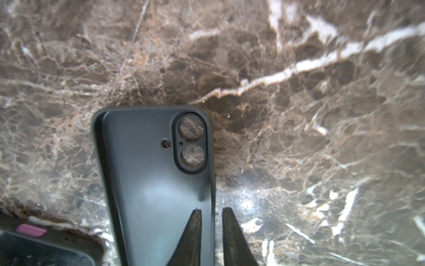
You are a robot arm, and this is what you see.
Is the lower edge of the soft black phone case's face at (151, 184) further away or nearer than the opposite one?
further away
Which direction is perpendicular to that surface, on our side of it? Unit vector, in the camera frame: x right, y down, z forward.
(0.01, 0.25, -0.97)
